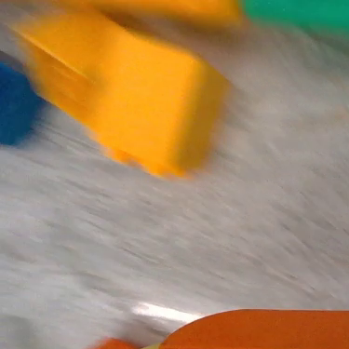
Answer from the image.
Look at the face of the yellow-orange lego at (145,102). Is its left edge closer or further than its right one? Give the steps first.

Normal (right, down, forward): [-0.43, -0.02, -0.90]
Result: further

